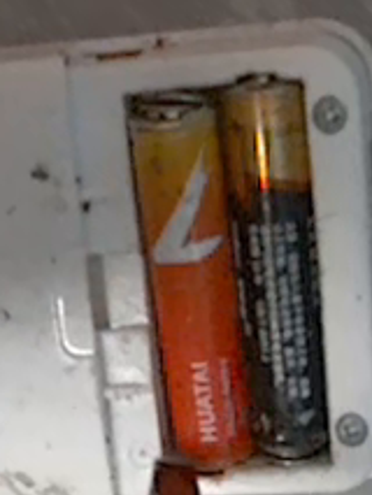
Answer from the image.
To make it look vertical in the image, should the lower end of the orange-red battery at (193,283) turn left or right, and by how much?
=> turn it 7° left
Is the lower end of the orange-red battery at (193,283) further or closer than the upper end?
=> further
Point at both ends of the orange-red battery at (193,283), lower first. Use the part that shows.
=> (218,472) and (168,91)
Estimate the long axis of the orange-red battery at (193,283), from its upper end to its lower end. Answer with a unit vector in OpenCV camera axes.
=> (0.14, 0.98, 0.12)
